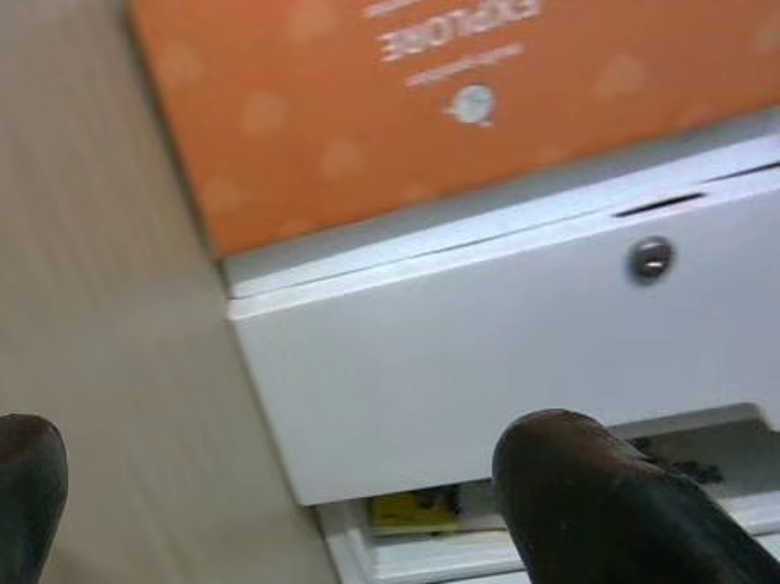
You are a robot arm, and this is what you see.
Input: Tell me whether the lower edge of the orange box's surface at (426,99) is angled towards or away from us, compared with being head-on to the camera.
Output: Away from us.
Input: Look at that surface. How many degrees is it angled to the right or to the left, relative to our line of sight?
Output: 7° to the right.
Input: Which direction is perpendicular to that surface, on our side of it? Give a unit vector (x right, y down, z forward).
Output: x=0.08, y=0.43, z=-0.90
